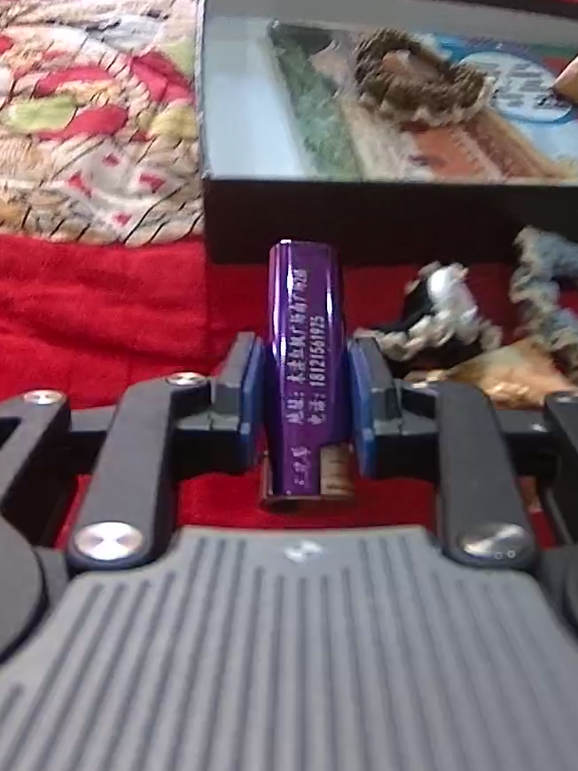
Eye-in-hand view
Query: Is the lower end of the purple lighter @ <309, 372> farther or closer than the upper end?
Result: closer
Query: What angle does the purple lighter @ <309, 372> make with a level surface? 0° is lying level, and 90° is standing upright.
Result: 6°
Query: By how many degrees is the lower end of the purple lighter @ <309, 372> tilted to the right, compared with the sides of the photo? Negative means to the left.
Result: 1
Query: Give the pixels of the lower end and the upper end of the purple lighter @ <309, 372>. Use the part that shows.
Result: <312, 504> and <307, 241>
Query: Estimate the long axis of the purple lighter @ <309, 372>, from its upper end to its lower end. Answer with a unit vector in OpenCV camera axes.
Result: x=0.00, y=0.89, z=-0.45
